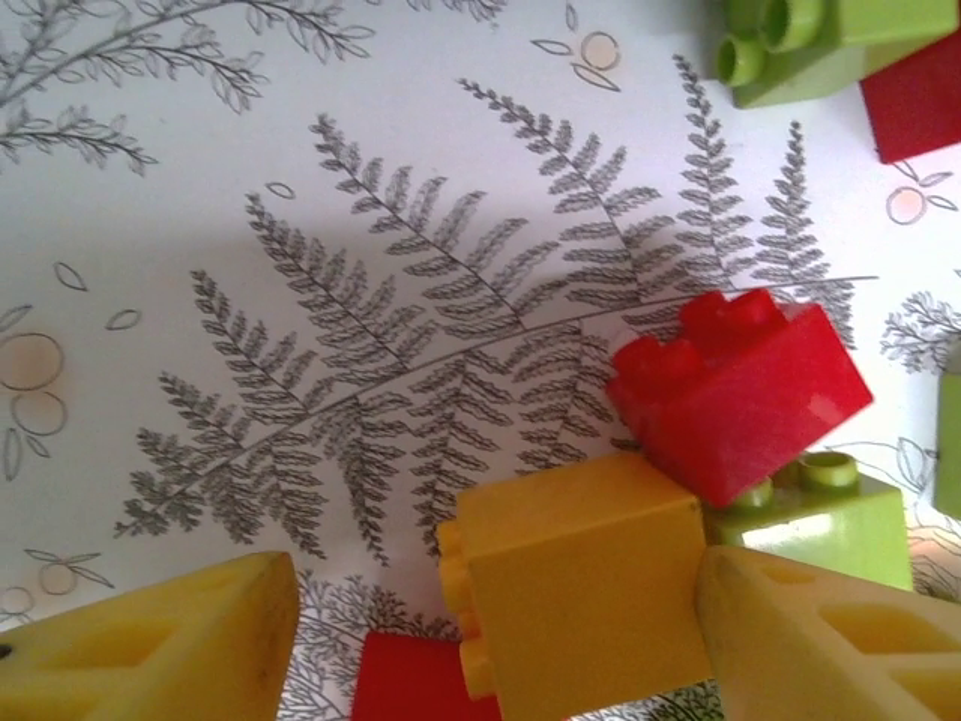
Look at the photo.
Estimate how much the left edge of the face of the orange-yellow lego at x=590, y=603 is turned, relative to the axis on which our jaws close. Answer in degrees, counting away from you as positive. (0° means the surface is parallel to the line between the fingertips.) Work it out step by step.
Normal (right, down, forward): (0.08, 0.09, -0.99)
Line between the fingertips: (1.00, -0.02, -0.02)
Result: -6
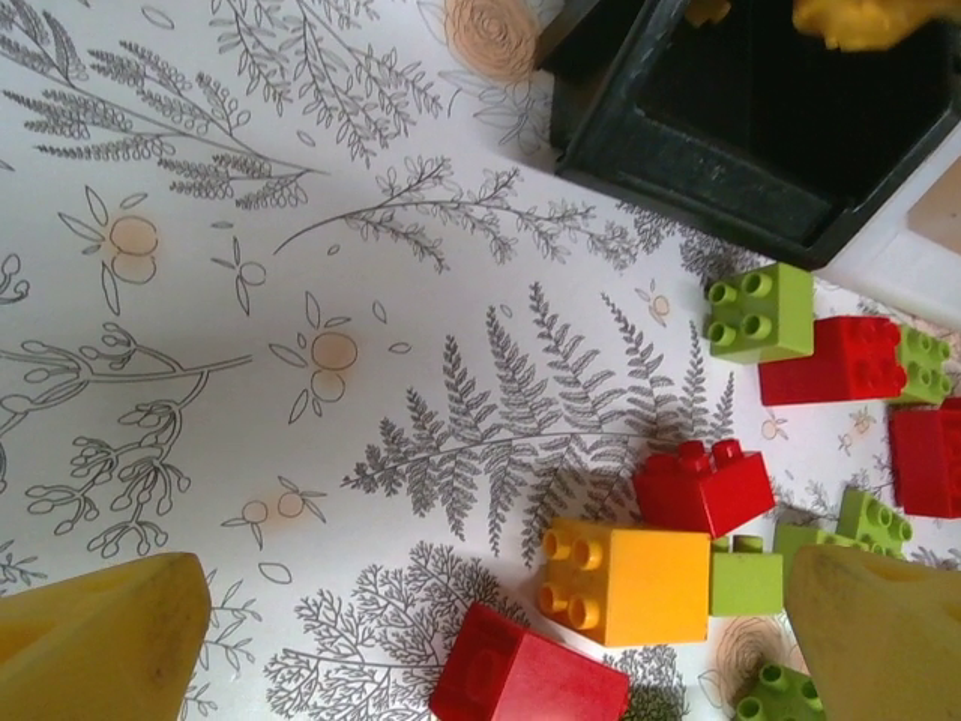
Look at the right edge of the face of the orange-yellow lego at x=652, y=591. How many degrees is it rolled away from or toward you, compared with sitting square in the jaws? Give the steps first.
Normal (right, down, forward): (0.40, -0.13, -0.91)
Line between the fingertips: (1.00, -0.02, -0.02)
Result: 25° away
